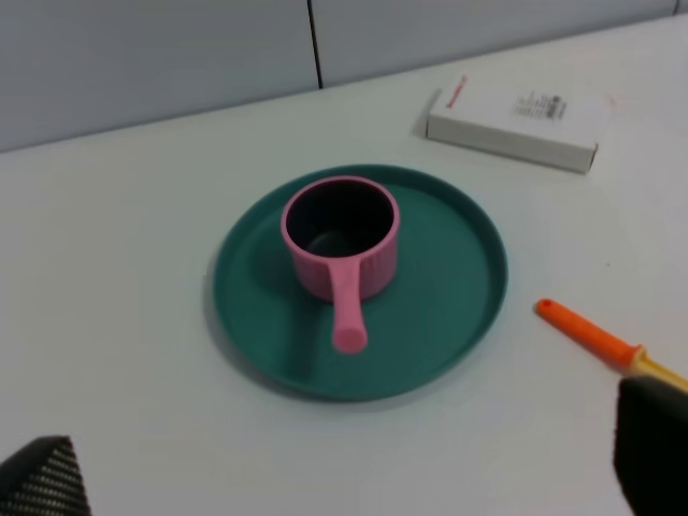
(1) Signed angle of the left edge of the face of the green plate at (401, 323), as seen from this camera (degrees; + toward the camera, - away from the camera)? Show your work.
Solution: Normal (right, down, forward): (-0.08, -0.65, -0.75)
Result: 0
